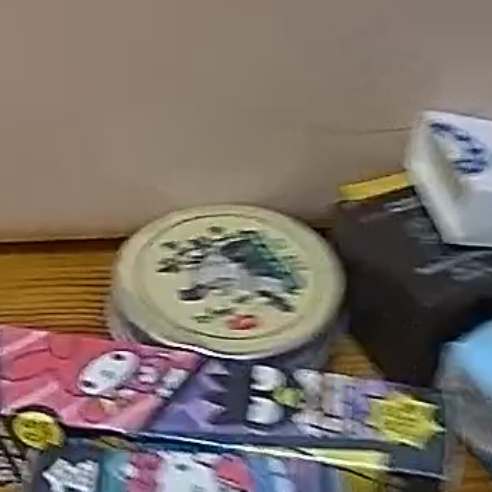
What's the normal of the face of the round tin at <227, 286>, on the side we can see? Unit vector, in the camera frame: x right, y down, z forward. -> x=0.06, y=-0.76, z=-0.65
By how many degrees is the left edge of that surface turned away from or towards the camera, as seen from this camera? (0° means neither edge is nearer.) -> towards by 4°
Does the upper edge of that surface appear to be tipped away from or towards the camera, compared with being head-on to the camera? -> away
